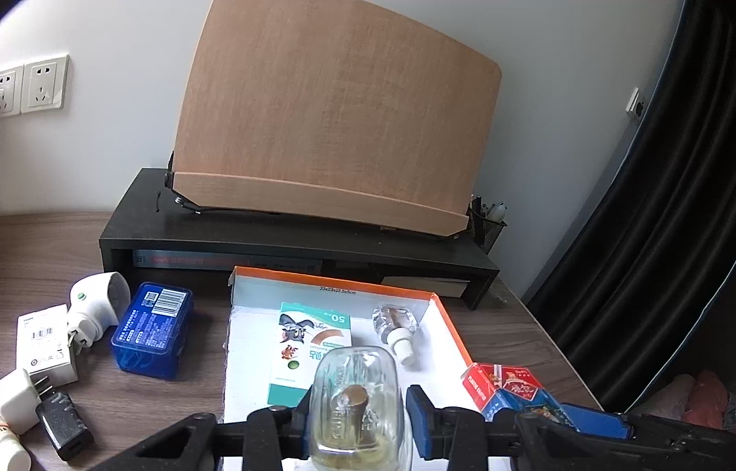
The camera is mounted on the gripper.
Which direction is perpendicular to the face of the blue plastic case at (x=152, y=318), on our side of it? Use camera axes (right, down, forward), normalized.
x=0.33, y=-0.85, z=-0.41

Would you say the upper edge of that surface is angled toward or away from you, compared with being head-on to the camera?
away

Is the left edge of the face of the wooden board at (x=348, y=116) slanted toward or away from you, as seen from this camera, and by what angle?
20 deg toward

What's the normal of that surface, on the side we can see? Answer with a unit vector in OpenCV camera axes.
x=0.39, y=0.27, z=-0.88

